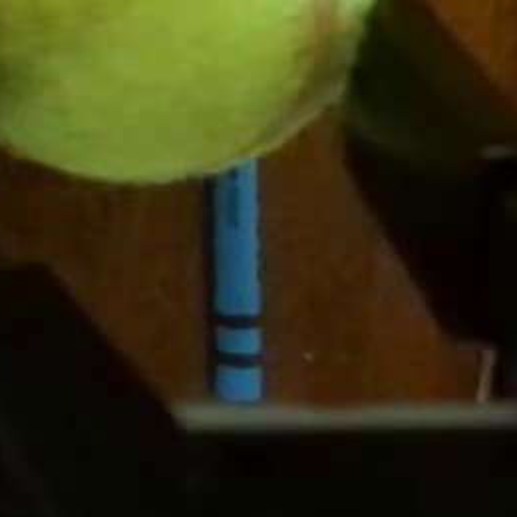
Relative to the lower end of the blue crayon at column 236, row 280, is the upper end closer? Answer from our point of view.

Yes.

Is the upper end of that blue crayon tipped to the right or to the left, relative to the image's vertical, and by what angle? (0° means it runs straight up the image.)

Left by 1 deg.

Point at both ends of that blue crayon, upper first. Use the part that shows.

column 233, row 161 and column 238, row 403

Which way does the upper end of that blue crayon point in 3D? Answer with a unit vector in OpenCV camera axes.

[0.01, -0.97, -0.24]

